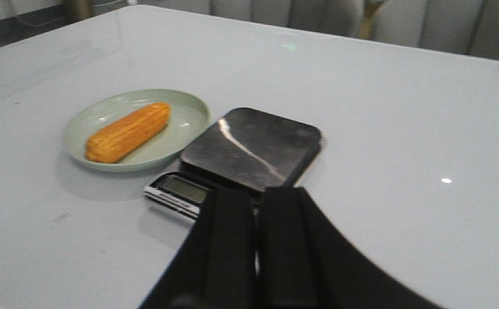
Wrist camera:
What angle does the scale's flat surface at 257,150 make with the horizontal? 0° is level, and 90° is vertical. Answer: 1°
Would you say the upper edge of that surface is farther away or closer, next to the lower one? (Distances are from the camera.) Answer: farther away
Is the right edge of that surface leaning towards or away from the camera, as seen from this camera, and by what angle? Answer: towards the camera by 1°
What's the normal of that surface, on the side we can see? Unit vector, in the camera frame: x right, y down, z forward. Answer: x=-0.03, y=-0.80, z=-0.61
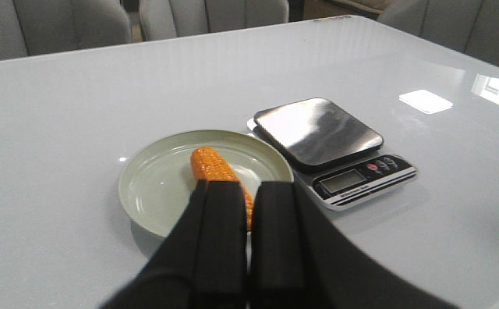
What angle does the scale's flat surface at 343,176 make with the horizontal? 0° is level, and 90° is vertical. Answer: 6°
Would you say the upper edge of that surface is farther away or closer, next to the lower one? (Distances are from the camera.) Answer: farther away
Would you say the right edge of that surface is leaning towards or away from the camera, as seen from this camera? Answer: away from the camera
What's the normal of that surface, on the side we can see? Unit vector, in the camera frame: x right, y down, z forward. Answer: x=0.09, y=-0.74, z=-0.66
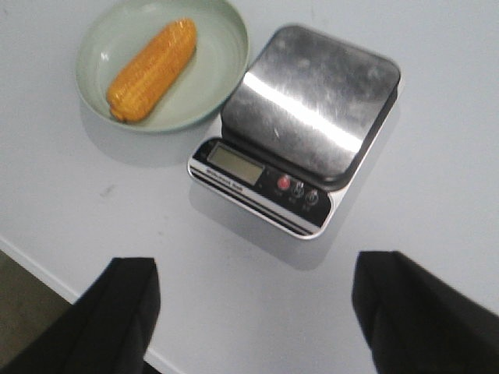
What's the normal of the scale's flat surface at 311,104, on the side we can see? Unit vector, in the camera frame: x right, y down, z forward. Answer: x=-0.10, y=-0.40, z=-0.91
